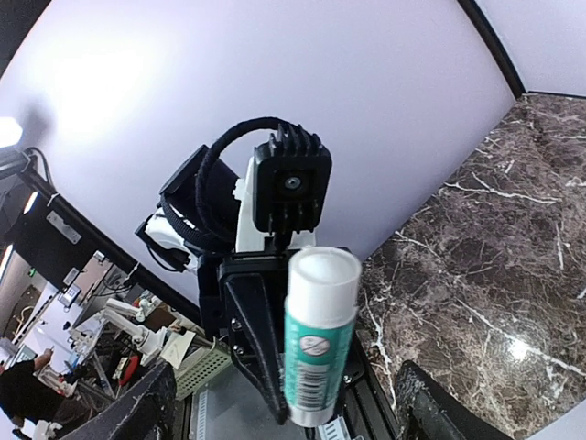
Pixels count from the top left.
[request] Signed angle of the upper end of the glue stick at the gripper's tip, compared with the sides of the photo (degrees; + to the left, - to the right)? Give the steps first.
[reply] Ends: upper (323, 247); lower (309, 427)
Result: -5
